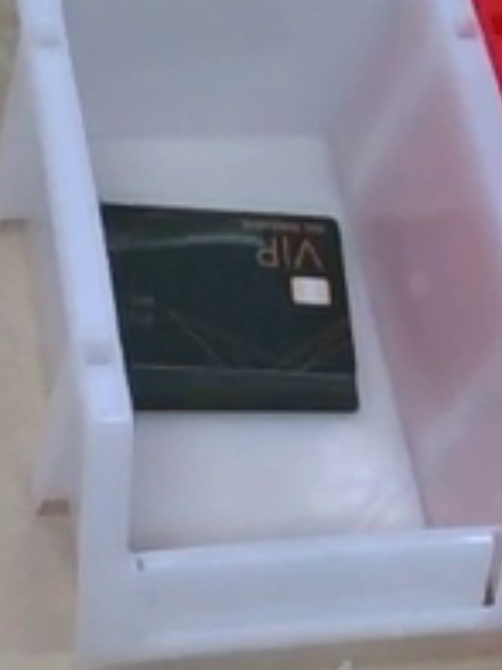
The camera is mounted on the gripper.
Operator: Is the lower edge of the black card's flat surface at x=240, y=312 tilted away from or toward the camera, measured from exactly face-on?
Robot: Toward the camera
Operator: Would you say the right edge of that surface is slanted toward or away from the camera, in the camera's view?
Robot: Away from the camera
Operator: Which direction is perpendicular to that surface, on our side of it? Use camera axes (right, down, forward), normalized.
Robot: (0.25, -0.50, -0.83)
